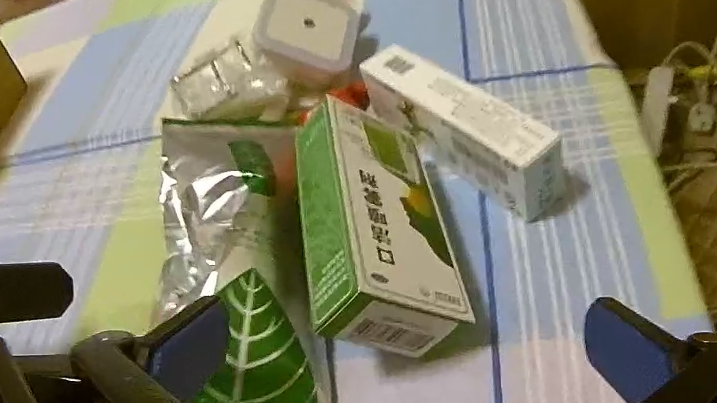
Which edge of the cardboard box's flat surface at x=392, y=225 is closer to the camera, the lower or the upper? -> the lower edge
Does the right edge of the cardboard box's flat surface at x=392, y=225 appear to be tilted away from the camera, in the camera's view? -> yes
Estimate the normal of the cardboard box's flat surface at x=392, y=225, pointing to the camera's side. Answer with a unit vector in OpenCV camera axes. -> x=0.55, y=-0.63, z=-0.55
